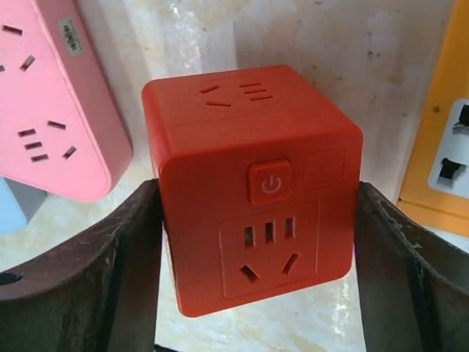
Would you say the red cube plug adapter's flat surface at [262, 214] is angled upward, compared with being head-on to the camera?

No.

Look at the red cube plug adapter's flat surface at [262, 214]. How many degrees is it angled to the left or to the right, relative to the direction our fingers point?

Right by 18°.

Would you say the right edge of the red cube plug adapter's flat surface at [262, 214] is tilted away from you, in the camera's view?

Yes.

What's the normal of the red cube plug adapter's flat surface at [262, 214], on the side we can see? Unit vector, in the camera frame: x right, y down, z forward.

[0.21, 0.49, -0.85]

